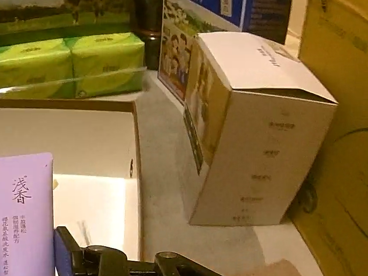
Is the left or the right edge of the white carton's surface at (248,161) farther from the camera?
Right.
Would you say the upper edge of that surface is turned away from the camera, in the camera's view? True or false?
False.
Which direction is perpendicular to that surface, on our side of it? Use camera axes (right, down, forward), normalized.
(0.17, 0.61, -0.77)
